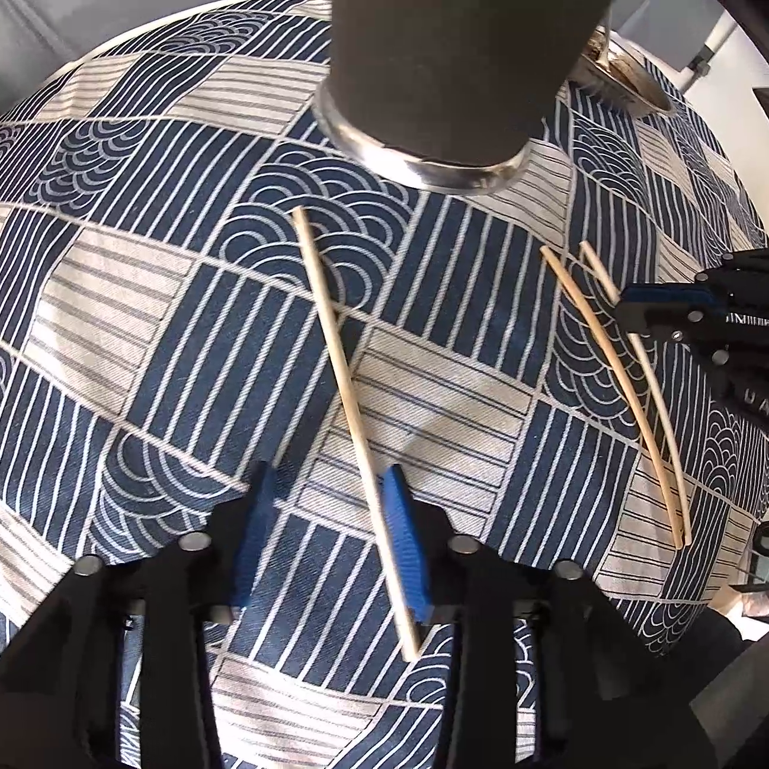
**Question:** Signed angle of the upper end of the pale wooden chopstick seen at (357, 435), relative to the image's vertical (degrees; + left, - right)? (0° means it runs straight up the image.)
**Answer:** 14

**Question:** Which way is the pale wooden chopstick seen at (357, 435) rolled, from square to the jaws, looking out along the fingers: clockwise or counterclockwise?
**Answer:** counterclockwise

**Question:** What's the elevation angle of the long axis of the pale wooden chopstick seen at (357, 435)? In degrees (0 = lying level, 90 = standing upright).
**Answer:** 0 deg

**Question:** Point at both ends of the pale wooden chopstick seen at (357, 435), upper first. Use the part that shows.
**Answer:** (298, 207) and (412, 661)

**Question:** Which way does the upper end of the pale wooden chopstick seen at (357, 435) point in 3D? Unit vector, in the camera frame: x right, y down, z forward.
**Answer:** (-0.26, -0.96, 0.07)

